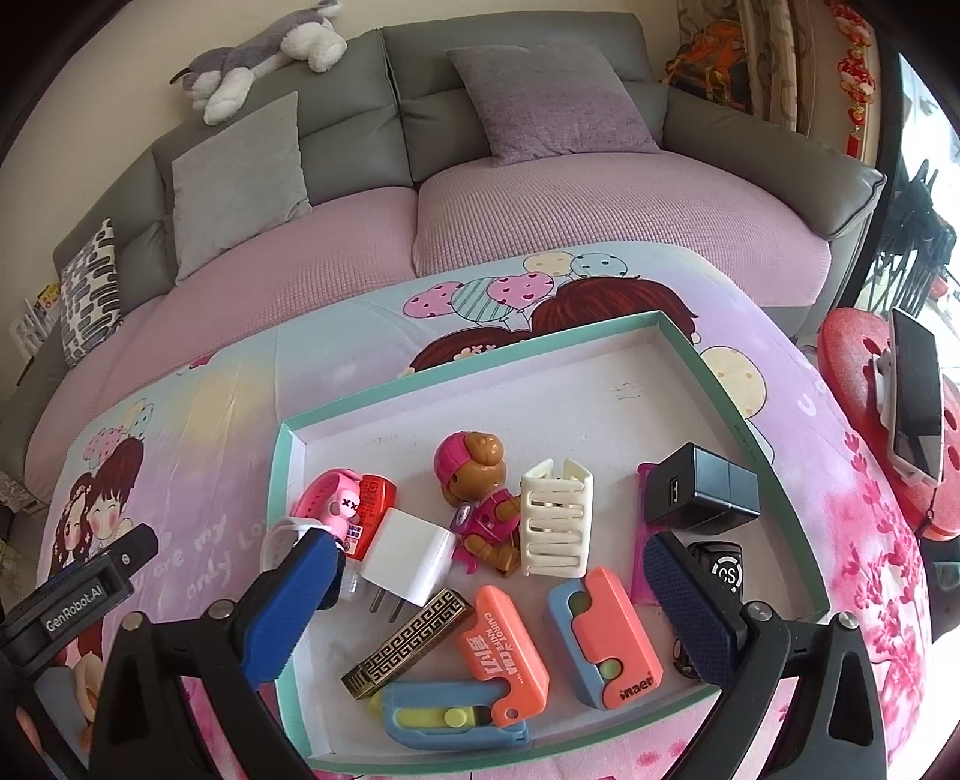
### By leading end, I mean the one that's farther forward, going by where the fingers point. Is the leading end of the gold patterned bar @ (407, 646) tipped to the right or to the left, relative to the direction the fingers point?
Right

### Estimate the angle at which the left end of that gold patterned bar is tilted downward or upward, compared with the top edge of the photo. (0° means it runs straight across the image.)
Down by 39 degrees

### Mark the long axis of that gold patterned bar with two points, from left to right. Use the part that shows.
(348, 692) and (464, 598)

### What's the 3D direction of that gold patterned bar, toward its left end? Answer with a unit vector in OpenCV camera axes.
x=-0.73, y=0.60, z=-0.33

